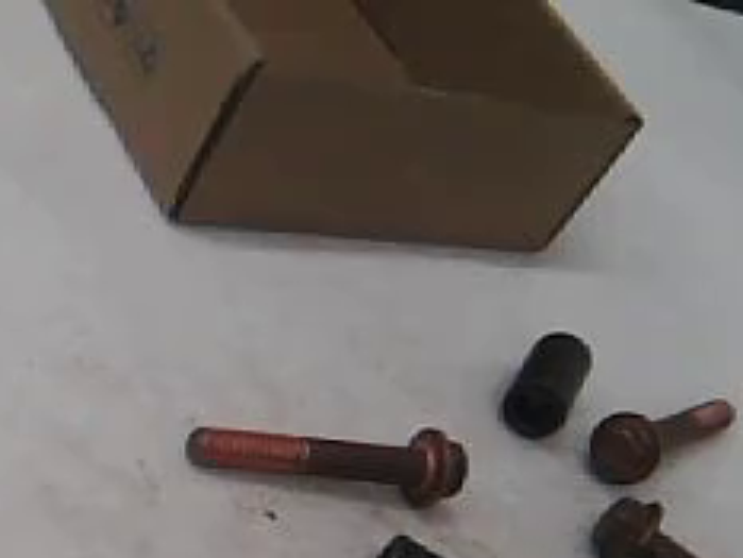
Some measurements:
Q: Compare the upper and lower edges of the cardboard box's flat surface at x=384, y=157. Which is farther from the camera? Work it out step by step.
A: Normal (right, down, forward): x=0.45, y=0.67, z=-0.59
Result: The lower edge.
